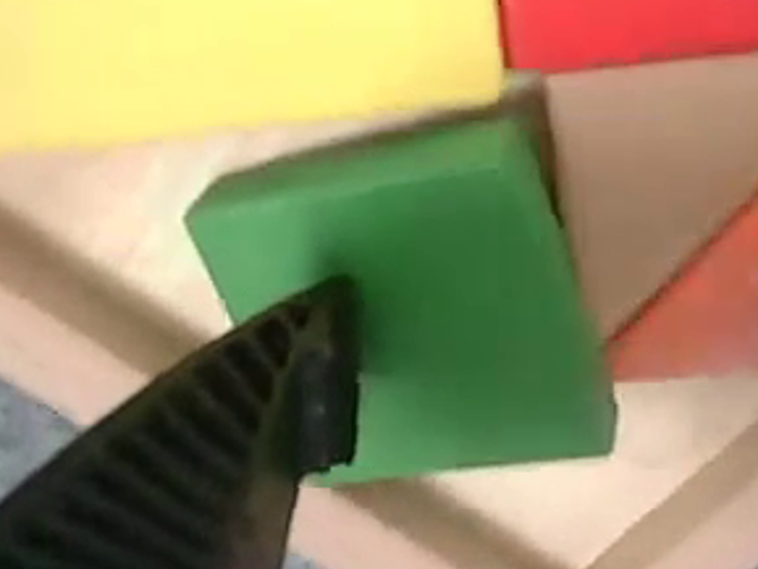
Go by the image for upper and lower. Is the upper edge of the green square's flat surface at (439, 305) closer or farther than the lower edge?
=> closer
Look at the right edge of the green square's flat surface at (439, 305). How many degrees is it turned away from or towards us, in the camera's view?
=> towards by 10°
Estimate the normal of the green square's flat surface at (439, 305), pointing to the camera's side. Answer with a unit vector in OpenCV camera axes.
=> [-0.18, 0.59, -0.79]
